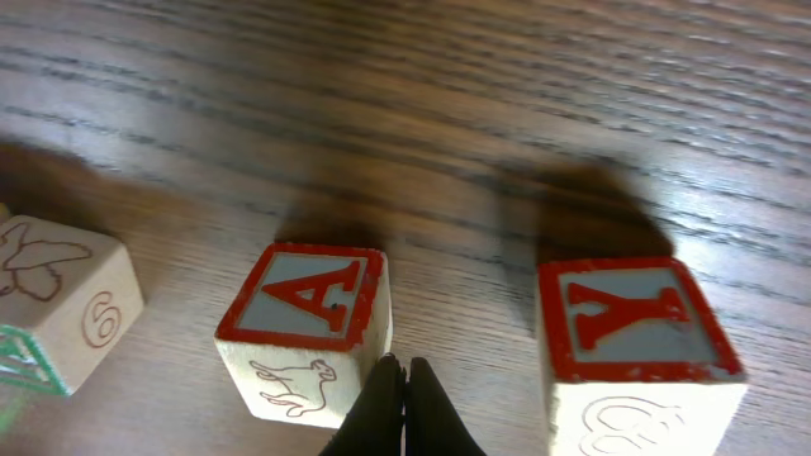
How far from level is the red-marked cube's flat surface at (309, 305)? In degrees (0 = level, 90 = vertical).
82 degrees

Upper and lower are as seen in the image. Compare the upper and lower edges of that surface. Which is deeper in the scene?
the upper edge

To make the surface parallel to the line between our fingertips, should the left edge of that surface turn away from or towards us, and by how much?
turn it 4 degrees towards us

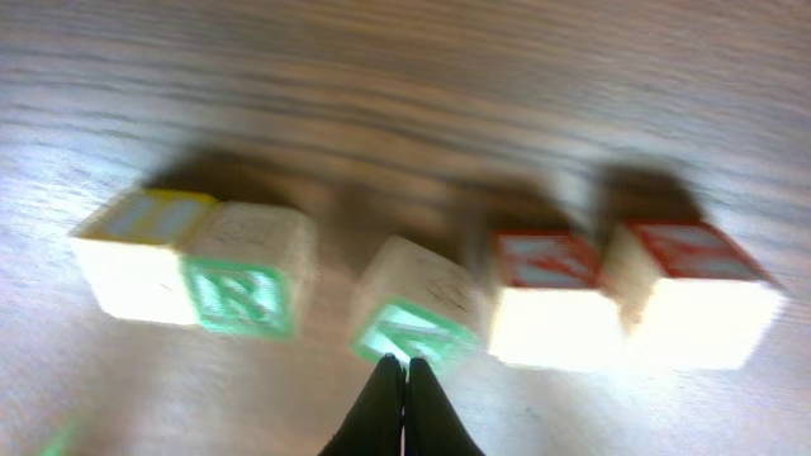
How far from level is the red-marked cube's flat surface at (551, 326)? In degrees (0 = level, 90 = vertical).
1 degree

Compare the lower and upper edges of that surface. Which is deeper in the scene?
the lower edge

